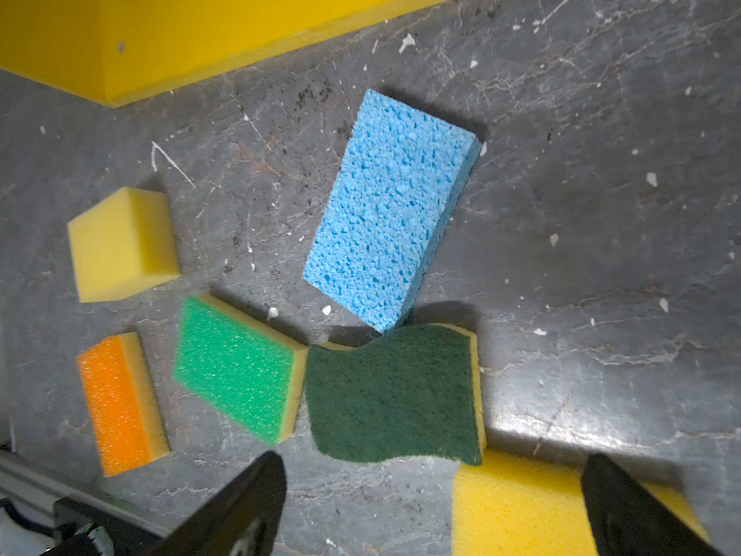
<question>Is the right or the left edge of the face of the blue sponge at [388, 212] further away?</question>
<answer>the left edge</answer>
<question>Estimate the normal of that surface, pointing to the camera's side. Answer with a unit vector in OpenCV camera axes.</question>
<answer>(-0.54, 0.04, -0.84)</answer>
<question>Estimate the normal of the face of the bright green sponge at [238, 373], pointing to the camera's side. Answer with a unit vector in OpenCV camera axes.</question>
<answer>(-0.53, 0.04, -0.85)</answer>
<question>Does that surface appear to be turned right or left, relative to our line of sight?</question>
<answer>left</answer>
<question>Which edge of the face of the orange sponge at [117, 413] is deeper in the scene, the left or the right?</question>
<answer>the left edge</answer>
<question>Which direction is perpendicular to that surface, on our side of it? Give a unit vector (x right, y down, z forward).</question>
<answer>(-0.51, 0.03, -0.86)</answer>
